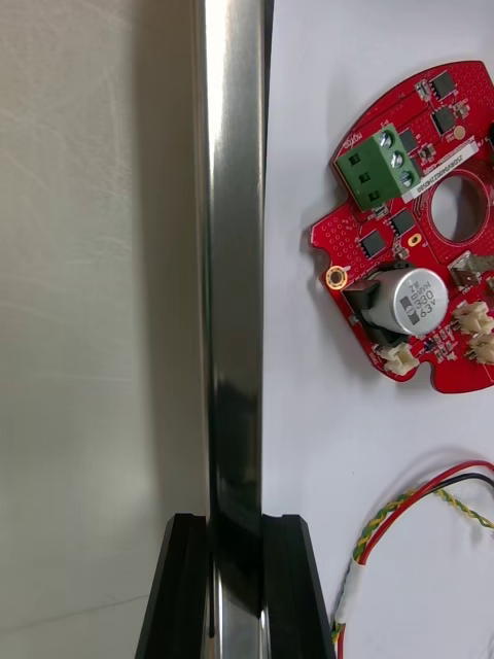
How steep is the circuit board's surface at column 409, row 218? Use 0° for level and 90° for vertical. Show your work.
Normal (right, down, forward): x=0.30, y=0.21, z=-0.93
Up: x=0.34, y=0.23, z=-0.91
Result: 3°

